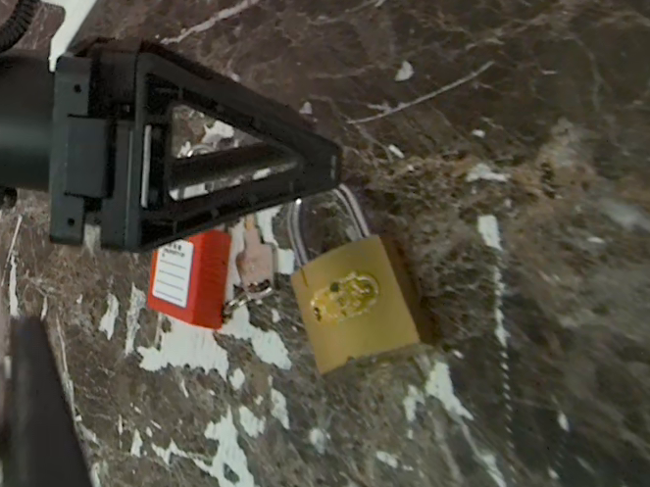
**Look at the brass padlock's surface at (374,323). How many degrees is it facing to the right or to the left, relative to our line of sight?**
28° left

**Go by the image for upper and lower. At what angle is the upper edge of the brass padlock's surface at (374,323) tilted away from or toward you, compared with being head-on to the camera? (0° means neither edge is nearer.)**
4° away

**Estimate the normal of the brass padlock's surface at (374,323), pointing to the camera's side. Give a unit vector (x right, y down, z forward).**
(-0.51, -0.13, -0.85)

